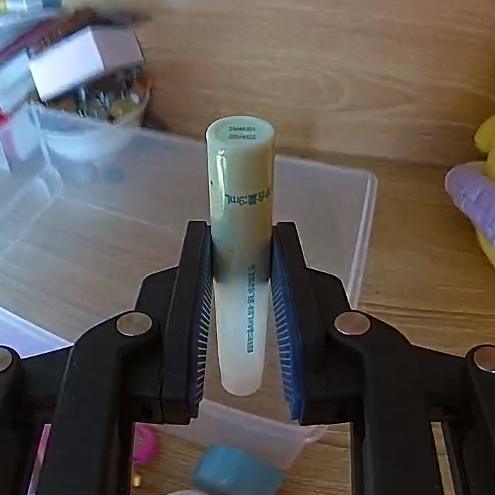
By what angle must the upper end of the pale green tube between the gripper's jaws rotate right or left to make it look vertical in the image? turn it 1° left
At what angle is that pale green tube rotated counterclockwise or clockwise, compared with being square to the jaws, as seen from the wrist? 0°
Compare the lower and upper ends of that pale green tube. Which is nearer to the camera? upper
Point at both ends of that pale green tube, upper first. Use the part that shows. (x=244, y=116) and (x=239, y=395)
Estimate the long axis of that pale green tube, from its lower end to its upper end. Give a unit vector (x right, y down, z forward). x=0.02, y=-0.83, z=-0.56
